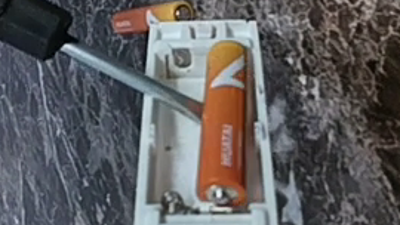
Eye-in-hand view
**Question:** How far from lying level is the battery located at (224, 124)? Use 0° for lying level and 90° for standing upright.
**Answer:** 31 deg.

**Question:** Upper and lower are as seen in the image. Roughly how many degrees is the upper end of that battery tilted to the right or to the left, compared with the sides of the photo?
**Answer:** To the right by 2 deg.

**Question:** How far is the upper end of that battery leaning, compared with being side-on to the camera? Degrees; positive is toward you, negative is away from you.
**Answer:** -38

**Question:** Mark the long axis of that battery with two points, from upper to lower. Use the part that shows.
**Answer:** (227, 41) and (220, 206)

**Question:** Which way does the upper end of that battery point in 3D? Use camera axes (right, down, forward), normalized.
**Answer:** (0.06, -0.79, 0.61)

